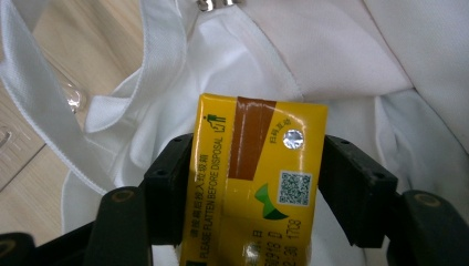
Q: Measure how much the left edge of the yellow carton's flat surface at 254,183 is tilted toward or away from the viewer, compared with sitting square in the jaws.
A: 4° away
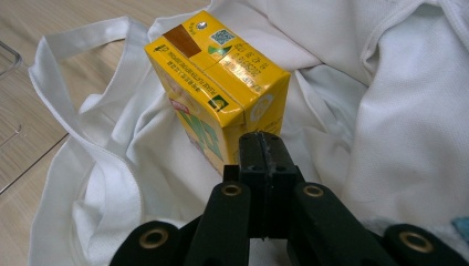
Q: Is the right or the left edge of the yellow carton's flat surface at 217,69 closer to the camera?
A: right
